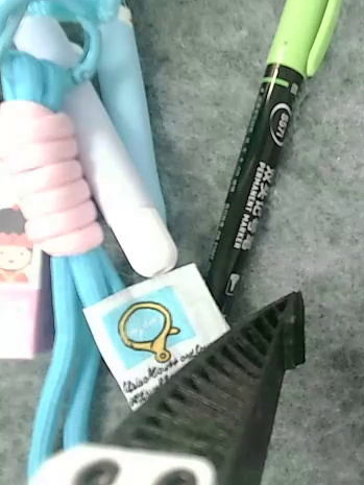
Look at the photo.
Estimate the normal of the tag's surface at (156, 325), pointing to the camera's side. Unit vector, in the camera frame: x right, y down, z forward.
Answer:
[-0.05, -0.18, -0.98]
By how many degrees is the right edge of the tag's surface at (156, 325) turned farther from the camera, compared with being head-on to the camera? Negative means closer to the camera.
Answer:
-5
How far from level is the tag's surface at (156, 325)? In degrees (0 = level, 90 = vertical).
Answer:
13°
